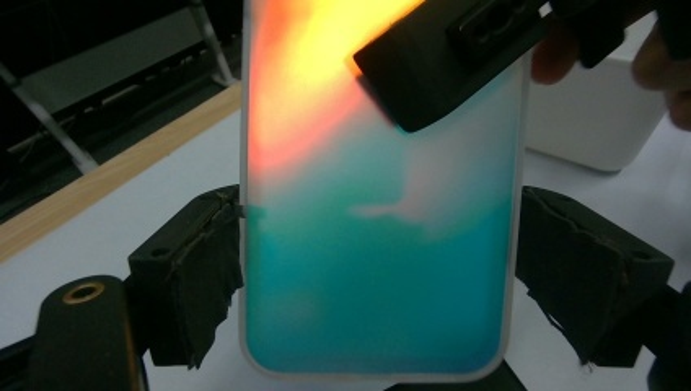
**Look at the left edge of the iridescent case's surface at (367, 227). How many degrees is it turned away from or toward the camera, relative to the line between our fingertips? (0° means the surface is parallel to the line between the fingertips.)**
Away by 2 degrees

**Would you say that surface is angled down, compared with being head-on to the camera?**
Yes

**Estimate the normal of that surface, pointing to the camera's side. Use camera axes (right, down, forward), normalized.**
x=-0.04, y=0.10, z=-0.99

